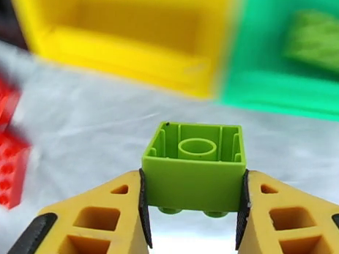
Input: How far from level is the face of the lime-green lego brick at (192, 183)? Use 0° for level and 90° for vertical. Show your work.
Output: Normal (right, down, forward): x=-0.14, y=0.40, z=-0.91
Up: x=-0.15, y=0.14, z=-0.98
Result: 15°
